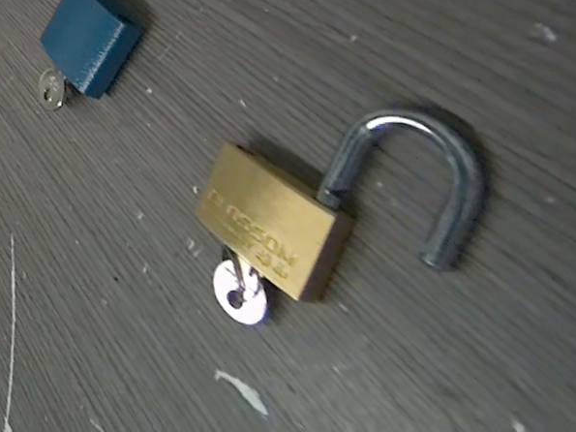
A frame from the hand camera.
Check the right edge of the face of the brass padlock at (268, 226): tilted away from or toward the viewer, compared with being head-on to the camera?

toward

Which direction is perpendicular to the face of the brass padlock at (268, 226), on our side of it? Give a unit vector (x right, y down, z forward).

(-0.58, -0.04, -0.81)

